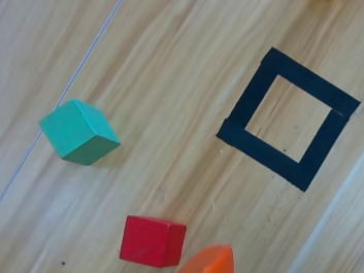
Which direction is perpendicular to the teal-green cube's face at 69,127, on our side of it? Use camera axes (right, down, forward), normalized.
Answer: [-0.38, -0.20, -0.91]
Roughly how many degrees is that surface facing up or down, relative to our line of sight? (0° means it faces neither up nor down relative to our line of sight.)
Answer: Up by 14°
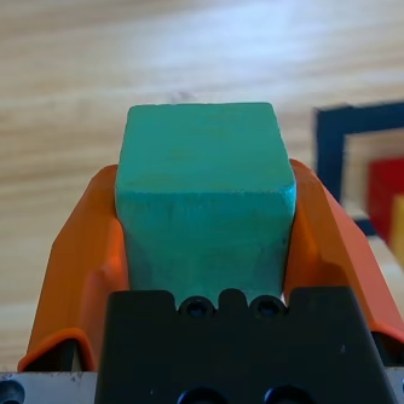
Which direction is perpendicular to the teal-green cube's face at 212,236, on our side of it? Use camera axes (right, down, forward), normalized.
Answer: [0.04, 0.60, -0.80]
